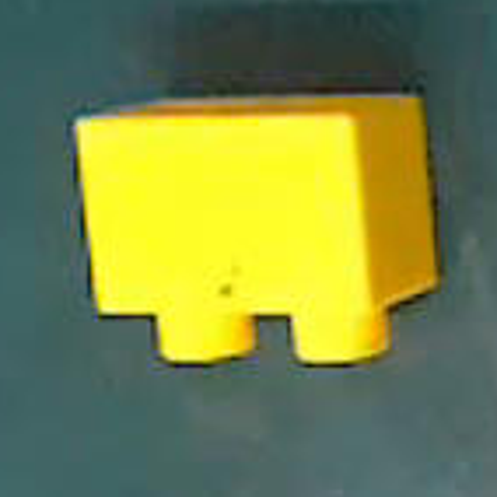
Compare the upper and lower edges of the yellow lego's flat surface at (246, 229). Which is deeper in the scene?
The lower edge.

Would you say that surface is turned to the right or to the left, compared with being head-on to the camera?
To the left.

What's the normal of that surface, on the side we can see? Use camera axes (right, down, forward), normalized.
[-0.47, 0.18, -0.86]

